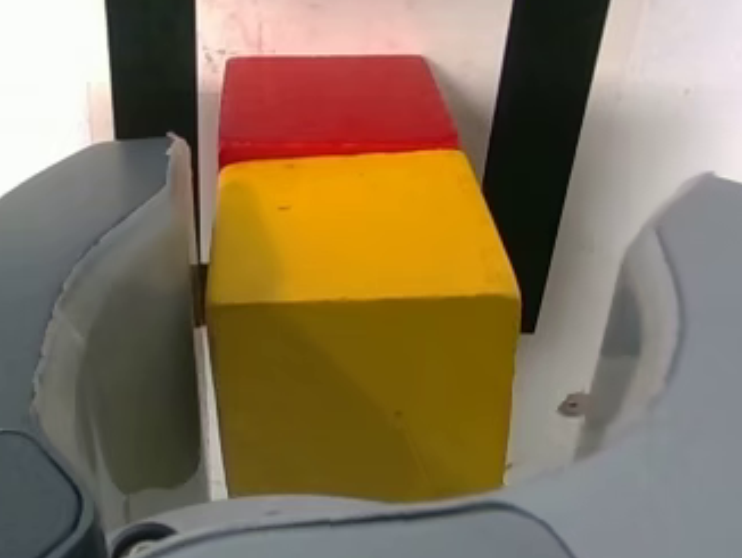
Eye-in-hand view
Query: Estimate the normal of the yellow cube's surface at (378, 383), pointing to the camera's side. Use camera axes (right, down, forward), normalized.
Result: (0.13, 0.48, -0.87)
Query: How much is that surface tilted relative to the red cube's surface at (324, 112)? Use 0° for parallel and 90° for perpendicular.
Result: 84°
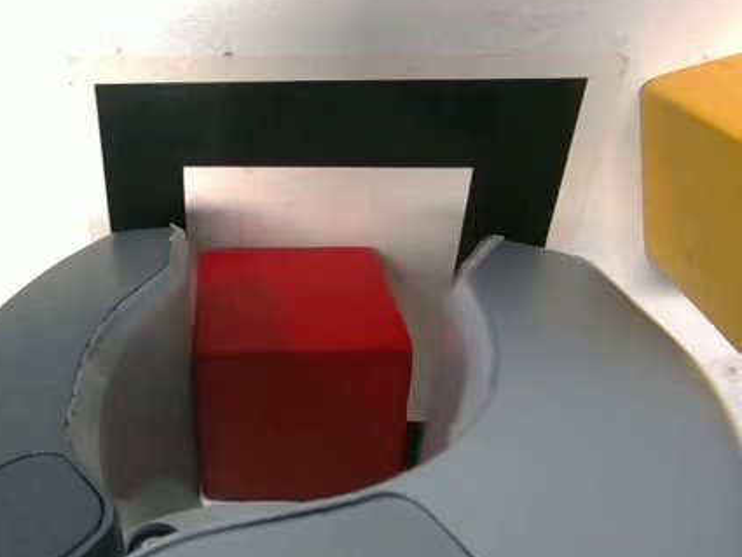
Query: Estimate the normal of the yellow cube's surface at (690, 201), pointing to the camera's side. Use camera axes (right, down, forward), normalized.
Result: (-0.98, 0.20, -0.01)
